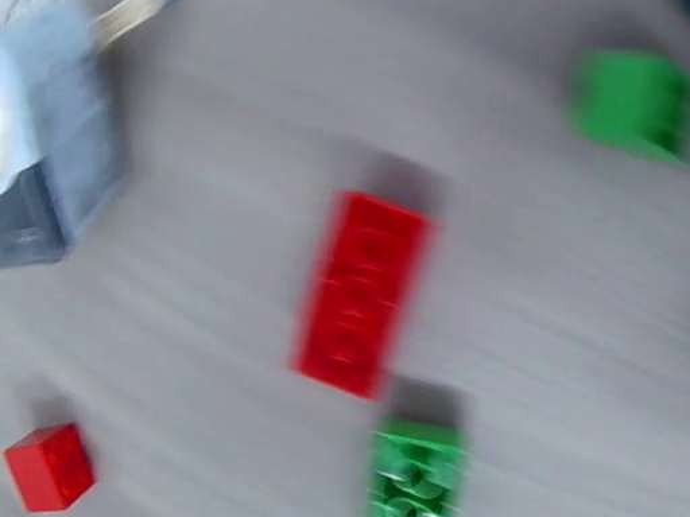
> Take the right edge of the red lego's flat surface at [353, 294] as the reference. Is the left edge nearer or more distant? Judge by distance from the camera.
more distant
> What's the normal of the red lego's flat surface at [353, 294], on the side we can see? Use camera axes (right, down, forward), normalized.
(-0.22, 0.05, -0.97)
